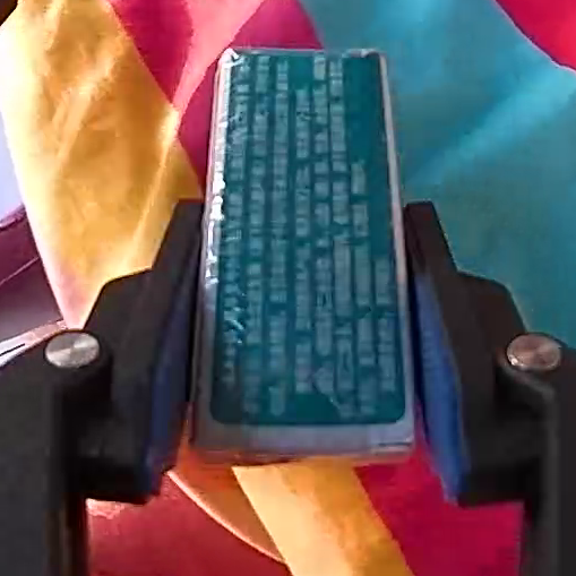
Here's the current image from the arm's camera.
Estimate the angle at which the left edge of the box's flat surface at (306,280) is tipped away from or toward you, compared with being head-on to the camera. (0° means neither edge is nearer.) 0 degrees
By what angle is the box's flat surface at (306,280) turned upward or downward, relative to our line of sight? up by 21 degrees
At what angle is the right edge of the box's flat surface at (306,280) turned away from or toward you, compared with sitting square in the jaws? 0 degrees
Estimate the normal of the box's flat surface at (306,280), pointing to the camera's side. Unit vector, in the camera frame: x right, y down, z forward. (-0.02, -0.34, -0.94)
